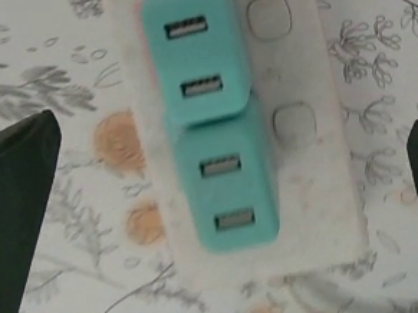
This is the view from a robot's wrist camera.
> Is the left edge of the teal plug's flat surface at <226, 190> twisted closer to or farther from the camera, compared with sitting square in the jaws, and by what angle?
1 degree closer.
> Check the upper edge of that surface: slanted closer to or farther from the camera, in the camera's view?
Closer.
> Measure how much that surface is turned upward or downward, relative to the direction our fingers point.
40 degrees up.
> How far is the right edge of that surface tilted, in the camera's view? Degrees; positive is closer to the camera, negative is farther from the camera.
0
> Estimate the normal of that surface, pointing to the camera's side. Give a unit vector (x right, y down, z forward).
[-0.03, 0.34, -0.94]
